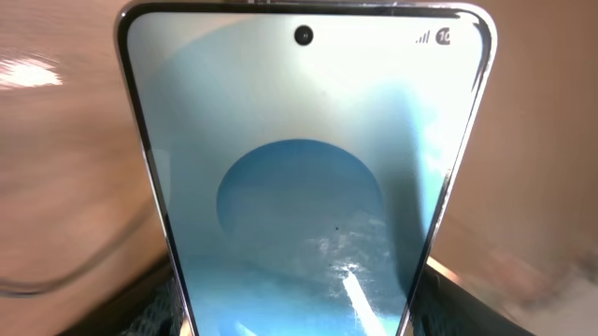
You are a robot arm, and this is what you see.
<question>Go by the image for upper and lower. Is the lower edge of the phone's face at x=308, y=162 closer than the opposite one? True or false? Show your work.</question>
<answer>Normal (right, down, forward): [-0.02, 0.43, -0.90]
Result: false</answer>
